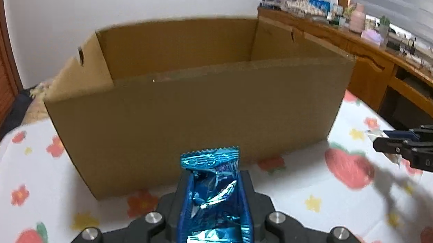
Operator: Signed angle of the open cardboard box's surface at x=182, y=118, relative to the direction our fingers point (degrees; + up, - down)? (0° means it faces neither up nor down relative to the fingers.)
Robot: -26
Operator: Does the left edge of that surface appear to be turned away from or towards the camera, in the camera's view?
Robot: Towards.
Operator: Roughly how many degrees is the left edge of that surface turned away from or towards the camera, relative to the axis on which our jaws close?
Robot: Towards by 20 degrees.
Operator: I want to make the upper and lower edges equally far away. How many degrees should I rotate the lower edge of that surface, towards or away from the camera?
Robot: Turn it towards the camera by 38 degrees.
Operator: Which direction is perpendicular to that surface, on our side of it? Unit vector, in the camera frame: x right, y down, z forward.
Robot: x=0.36, y=0.61, z=-0.71
